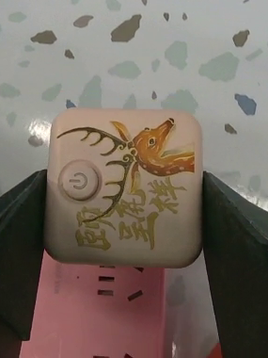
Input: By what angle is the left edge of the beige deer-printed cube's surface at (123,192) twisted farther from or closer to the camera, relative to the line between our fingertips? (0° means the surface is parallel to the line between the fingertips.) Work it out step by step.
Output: Normal (right, down, forward): [-0.01, -0.11, -0.99]
Line between the fingertips: [1.00, 0.00, 0.02]
Result: 2 deg farther.
